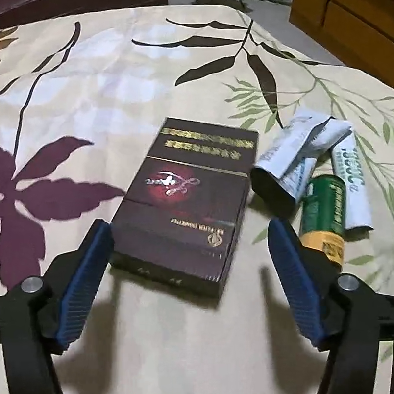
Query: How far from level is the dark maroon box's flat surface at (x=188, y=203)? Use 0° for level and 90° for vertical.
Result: 2 deg
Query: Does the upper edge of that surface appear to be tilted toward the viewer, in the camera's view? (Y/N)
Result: N
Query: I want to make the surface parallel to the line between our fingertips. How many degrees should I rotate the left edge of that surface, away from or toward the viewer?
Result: Turn it toward the viewer by 1 deg
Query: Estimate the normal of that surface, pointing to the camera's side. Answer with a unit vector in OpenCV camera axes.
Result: [0.02, -0.55, -0.83]
